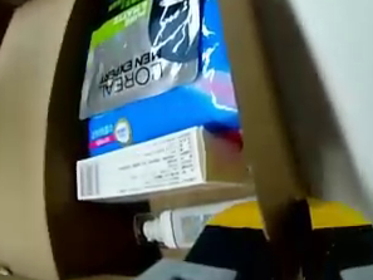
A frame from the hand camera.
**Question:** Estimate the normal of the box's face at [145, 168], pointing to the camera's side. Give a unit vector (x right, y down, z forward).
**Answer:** (-0.60, -0.21, -0.77)

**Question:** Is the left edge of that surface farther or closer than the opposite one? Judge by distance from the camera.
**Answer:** Farther.

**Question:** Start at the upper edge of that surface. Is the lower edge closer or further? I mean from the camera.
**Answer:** Closer.

